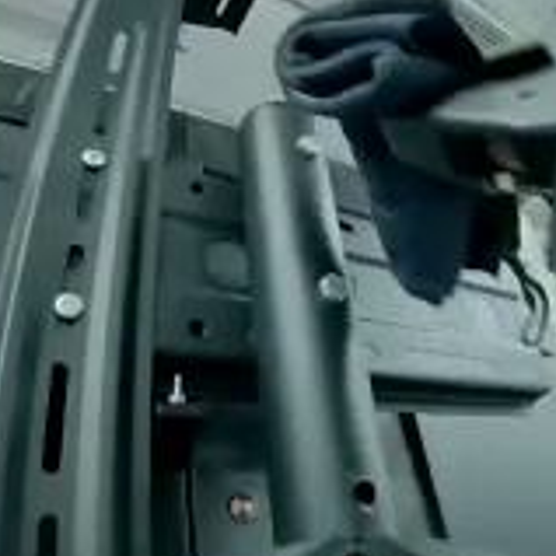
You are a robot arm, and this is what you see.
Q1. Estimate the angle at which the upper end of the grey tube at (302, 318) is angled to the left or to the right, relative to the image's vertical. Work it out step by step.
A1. Ends: upper (273, 105); lower (336, 536)
Result: 8 degrees to the left.

